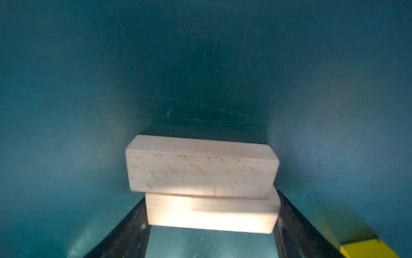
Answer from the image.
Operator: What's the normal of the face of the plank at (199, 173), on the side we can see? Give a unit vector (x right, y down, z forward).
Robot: (-0.01, 0.40, -0.92)
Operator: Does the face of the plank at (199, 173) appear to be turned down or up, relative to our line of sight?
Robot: down
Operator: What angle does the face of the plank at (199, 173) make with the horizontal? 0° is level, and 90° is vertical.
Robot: 2 degrees
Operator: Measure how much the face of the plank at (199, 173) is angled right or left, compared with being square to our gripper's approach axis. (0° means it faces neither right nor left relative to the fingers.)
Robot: 1 degree left
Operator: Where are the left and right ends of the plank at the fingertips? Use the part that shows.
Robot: (123, 163) and (280, 174)
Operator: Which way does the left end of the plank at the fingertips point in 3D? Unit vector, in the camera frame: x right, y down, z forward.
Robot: (-1.00, -0.07, -0.02)
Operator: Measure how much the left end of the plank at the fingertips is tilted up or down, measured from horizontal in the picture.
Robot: 4 degrees up
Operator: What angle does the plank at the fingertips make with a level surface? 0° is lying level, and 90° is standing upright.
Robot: 1 degree
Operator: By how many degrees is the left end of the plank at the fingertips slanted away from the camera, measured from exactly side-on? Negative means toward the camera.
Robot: -1
